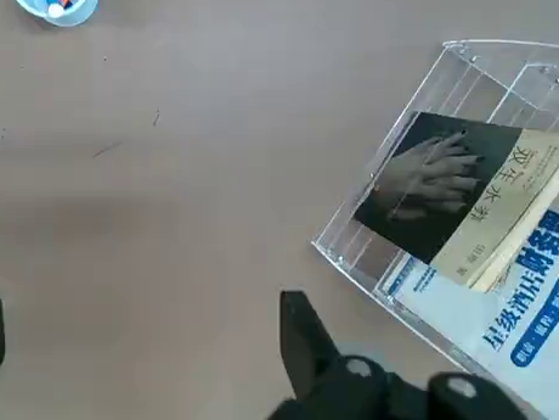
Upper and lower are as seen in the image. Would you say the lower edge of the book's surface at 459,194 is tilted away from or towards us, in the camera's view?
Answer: towards
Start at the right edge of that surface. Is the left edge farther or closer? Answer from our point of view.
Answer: farther
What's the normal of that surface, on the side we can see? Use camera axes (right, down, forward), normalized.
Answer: [-0.77, -0.46, -0.44]
